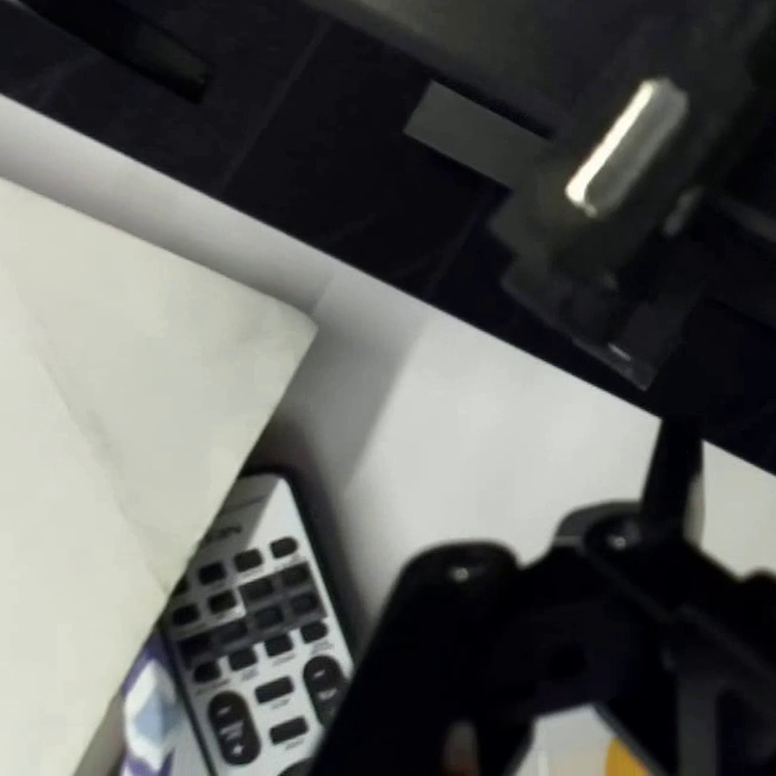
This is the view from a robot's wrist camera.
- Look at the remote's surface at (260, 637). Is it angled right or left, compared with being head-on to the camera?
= Left.
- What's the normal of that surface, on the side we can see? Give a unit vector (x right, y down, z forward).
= [-0.32, 0.01, -0.95]
